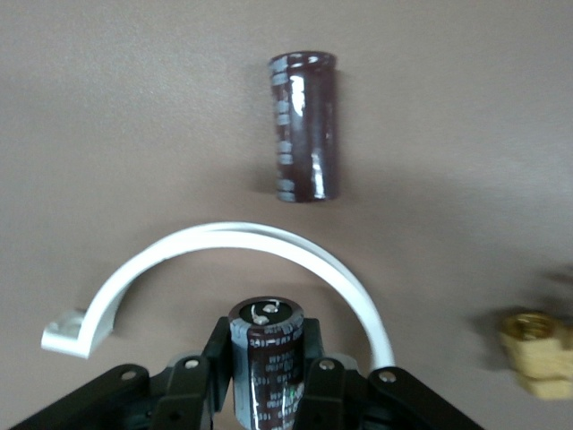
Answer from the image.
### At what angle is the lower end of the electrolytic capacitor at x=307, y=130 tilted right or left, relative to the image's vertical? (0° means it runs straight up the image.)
0°.

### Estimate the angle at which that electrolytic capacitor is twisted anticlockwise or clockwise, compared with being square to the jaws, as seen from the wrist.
Clockwise by 1°.

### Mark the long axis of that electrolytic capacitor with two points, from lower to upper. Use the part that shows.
x=307, y=201 and x=306, y=51

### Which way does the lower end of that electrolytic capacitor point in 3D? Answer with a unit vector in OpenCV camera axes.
x=0.01, y=0.99, z=0.16

